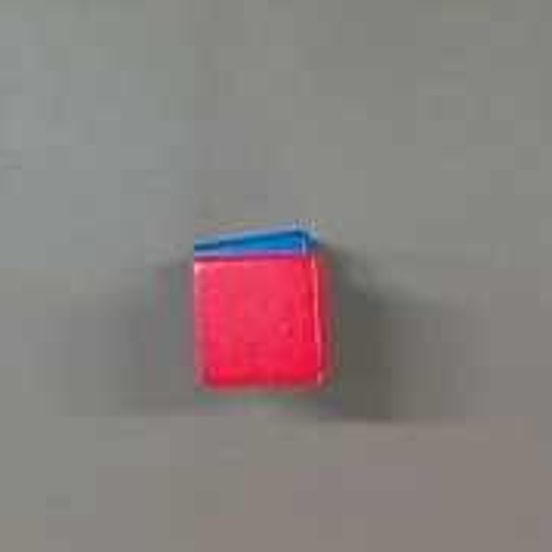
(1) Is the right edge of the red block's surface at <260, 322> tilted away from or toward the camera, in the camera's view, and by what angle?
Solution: 11 degrees toward the camera.
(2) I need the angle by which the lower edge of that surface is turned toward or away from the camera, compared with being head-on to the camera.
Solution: 5 degrees away from the camera.
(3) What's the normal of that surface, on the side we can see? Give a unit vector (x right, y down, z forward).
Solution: [-0.18, 0.05, -0.98]
